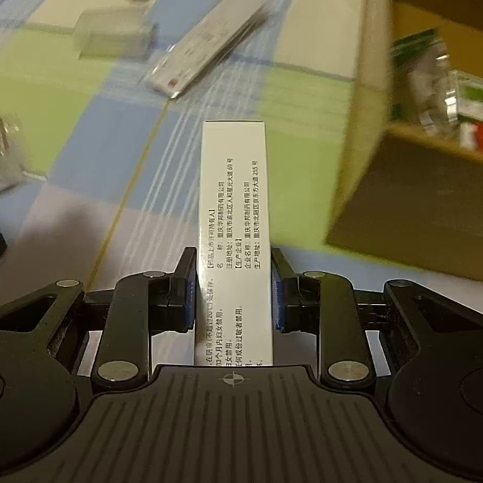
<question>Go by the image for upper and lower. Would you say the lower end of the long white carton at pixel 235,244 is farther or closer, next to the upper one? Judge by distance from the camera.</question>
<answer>closer</answer>
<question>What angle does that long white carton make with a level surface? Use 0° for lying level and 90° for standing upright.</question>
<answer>5 deg</answer>
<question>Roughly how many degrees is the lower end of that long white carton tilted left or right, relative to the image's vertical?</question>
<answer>0 deg</answer>
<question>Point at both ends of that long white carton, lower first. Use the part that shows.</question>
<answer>235,367 and 235,120</answer>
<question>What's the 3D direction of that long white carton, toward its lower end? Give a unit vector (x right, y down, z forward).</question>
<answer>[0.01, 0.96, -0.27]</answer>
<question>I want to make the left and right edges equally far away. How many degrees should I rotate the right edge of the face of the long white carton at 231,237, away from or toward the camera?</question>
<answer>turn it 2 deg away from the camera</answer>
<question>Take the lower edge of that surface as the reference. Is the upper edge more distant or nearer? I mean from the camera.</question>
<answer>more distant</answer>
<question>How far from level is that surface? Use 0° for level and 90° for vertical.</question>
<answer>6 deg</answer>
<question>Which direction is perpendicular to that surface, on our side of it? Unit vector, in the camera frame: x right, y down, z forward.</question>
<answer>[-0.01, -0.26, -0.96]</answer>
